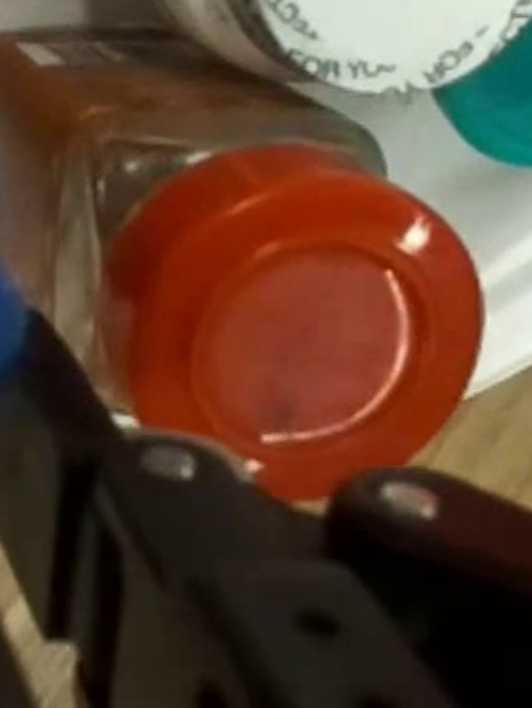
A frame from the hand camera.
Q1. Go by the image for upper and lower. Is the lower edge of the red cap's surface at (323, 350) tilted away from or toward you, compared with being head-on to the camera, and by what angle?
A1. away from me by 23 degrees

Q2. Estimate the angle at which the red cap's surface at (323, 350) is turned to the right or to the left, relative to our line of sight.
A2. to the right by 24 degrees

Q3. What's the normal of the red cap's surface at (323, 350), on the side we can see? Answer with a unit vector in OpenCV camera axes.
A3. x=0.35, y=0.37, z=-0.86

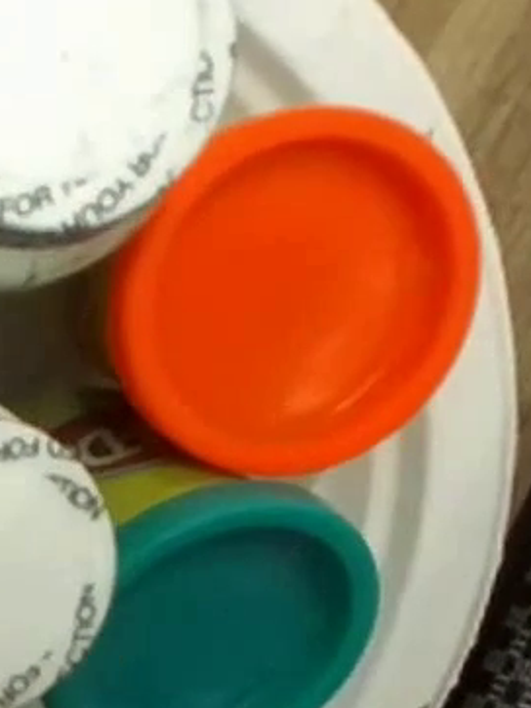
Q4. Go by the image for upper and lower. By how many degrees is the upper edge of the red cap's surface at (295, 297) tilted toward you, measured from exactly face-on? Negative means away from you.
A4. 4

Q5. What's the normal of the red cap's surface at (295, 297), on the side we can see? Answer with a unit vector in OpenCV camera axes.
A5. x=0.49, y=0.09, z=-0.87

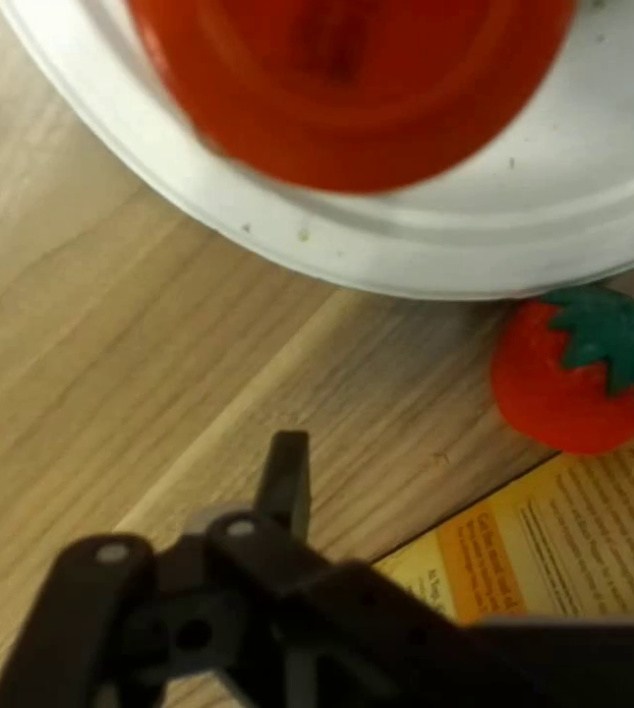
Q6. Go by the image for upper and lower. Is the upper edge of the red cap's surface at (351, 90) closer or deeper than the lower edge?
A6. closer

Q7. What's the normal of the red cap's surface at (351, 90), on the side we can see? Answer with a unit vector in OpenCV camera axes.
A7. x=0.00, y=0.51, z=-0.86

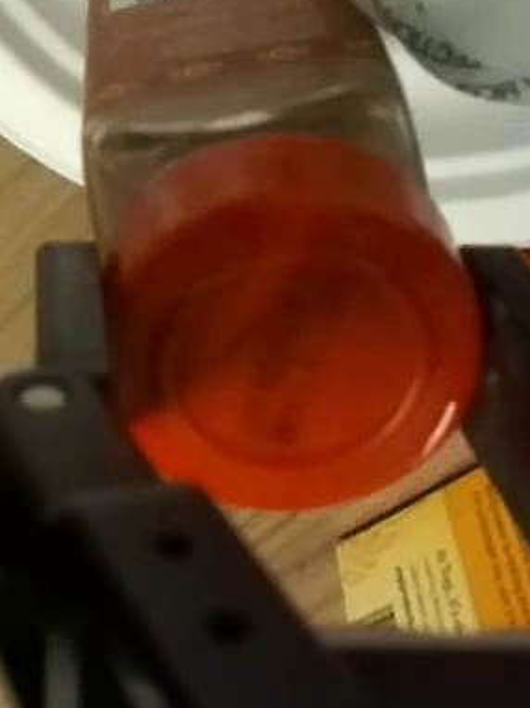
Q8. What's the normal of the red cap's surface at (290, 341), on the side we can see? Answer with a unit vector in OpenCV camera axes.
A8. x=0.04, y=0.38, z=-0.92

